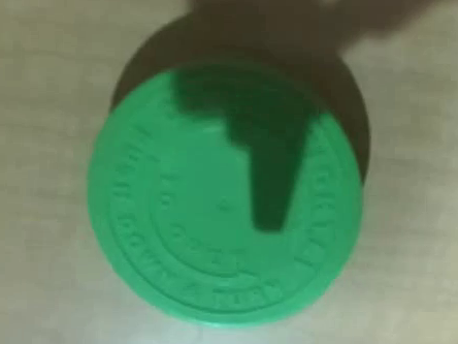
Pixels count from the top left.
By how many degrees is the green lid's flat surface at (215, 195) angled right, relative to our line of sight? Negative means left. -6
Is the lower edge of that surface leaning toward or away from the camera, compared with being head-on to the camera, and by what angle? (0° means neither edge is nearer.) Away from the camera by 15°.
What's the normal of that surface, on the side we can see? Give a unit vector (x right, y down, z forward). (-0.08, 0.22, -0.97)
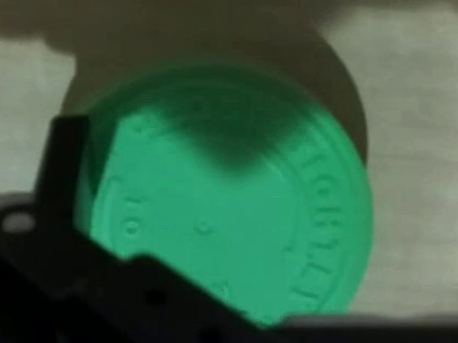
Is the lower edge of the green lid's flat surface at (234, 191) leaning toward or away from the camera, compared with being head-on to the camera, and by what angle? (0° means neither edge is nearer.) Away from the camera by 18°.
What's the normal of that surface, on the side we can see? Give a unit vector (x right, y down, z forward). (0.07, 0.29, -0.95)
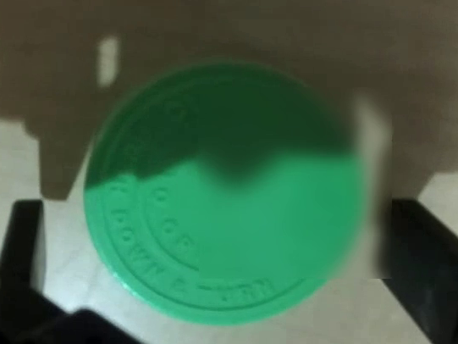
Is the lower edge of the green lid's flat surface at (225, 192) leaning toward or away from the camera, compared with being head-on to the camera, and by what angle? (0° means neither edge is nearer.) Away from the camera by 18°.
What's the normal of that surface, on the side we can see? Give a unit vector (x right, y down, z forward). (0.12, 0.27, -0.95)
